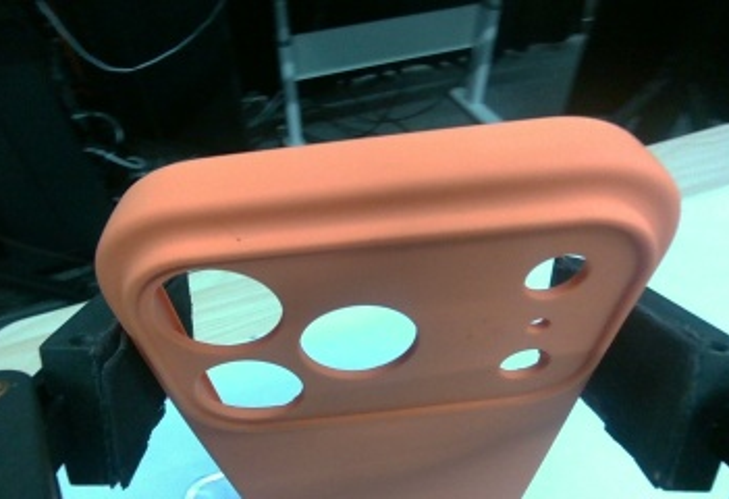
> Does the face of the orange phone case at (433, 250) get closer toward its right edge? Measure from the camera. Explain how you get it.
Normal (right, down, forward): (0.10, 0.61, -0.78)
Result: no
